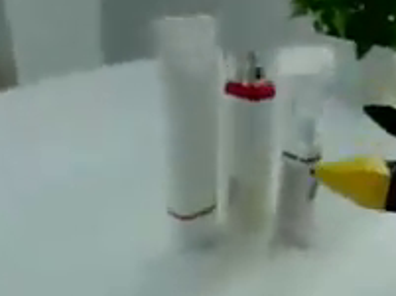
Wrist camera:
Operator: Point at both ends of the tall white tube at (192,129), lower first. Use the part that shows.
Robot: (191,243) and (188,16)
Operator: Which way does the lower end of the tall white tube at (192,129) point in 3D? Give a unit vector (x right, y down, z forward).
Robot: x=-0.01, y=0.95, z=0.32
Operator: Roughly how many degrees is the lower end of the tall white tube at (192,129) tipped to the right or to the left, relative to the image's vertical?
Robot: 1° right
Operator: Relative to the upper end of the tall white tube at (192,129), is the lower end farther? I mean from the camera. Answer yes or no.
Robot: Yes
